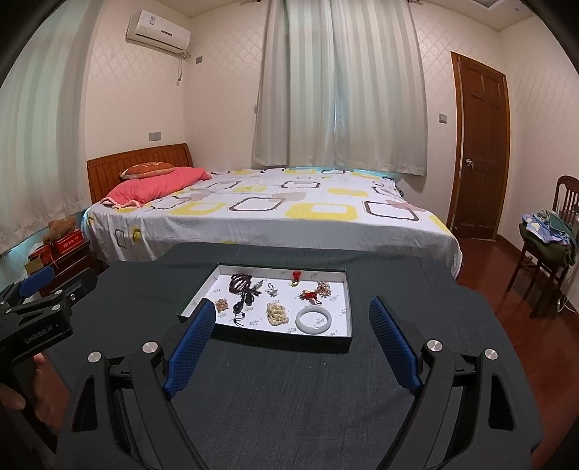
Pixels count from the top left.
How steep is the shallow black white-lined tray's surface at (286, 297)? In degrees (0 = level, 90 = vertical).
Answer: 1°
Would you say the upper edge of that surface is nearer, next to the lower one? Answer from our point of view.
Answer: no
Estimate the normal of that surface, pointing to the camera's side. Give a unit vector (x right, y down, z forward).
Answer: (-0.03, -0.91, -0.41)
